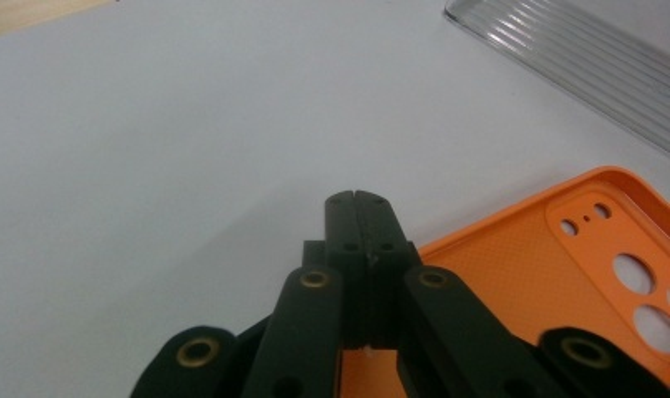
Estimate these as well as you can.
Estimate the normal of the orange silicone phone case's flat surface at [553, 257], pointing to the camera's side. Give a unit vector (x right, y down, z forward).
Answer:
(0.18, -0.47, -0.86)
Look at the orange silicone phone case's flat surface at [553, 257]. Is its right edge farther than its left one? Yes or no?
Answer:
Yes.
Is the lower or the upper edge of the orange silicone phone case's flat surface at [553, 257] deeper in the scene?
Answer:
The upper edge.
